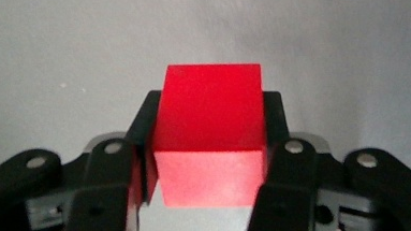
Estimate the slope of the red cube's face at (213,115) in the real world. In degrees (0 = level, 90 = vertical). 89 deg
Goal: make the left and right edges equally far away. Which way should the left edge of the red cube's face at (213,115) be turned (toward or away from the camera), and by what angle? turn it 5 deg toward the camera
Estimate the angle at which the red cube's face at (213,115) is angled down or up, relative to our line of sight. 38 deg up
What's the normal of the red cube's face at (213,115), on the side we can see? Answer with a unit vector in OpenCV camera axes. x=-0.08, y=-0.62, z=-0.78
